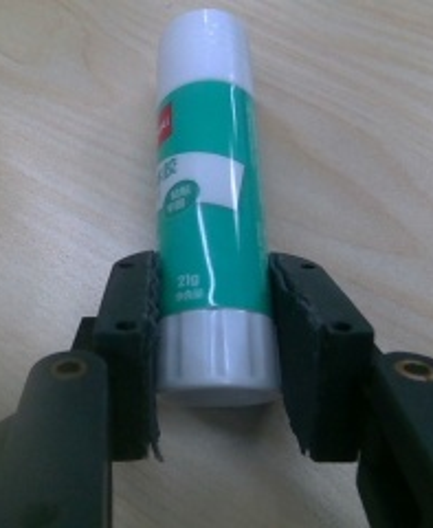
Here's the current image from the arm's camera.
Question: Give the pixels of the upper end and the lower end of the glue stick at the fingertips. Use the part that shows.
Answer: (203, 9) and (223, 406)

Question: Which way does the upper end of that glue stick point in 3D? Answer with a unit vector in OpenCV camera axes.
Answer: x=-0.05, y=-0.93, z=0.37

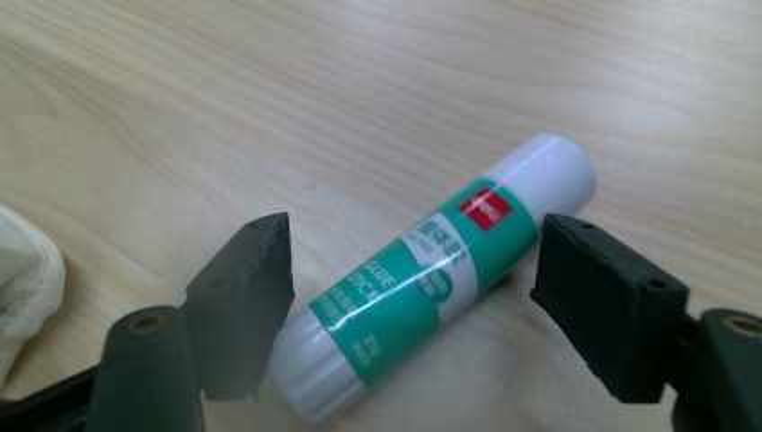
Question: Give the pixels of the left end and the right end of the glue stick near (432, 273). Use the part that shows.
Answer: (287, 399) and (576, 145)

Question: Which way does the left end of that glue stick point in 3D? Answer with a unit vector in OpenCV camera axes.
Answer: x=-0.76, y=0.61, z=-0.24

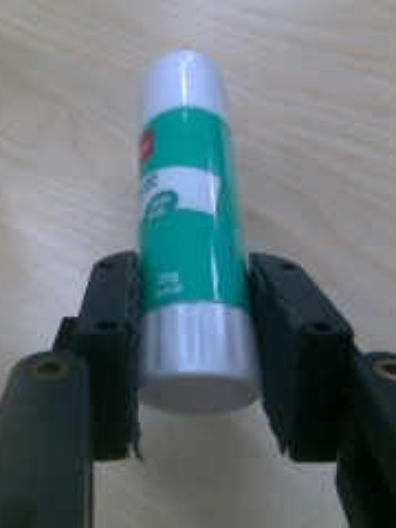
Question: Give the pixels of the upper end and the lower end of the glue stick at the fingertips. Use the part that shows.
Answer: (187, 51) and (198, 412)

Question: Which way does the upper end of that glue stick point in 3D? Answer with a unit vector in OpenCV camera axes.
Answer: x=-0.03, y=-0.85, z=0.53

